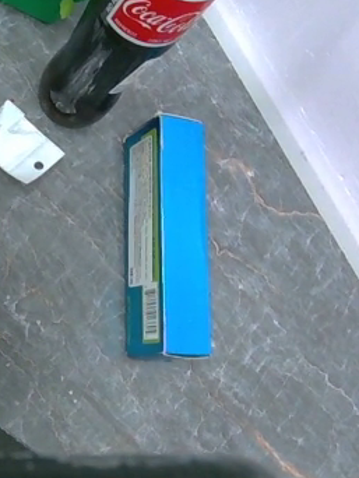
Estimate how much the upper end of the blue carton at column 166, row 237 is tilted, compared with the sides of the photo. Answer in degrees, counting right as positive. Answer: -2
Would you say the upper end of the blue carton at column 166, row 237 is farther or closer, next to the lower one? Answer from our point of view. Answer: Farther.
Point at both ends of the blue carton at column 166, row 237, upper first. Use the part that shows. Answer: column 161, row 115 and column 170, row 357
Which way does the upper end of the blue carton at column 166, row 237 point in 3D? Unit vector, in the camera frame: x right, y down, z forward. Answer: x=-0.05, y=-0.97, z=0.24
